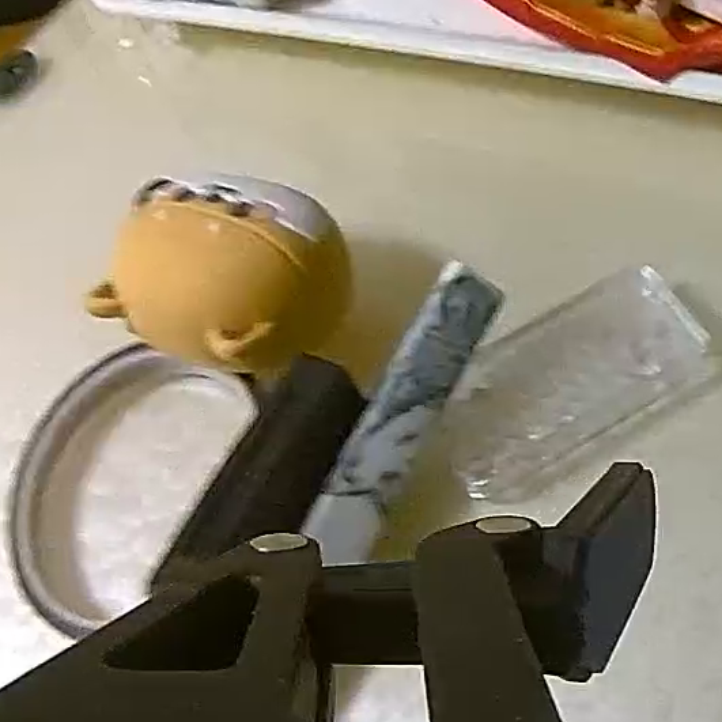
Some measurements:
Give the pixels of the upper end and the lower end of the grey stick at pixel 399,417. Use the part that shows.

480,273 and 324,562

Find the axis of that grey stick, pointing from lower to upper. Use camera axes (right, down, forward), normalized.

(0.50, -0.82, 0.28)

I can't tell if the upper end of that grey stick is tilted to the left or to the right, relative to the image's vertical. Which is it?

to the right

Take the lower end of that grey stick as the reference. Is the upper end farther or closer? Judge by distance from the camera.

farther

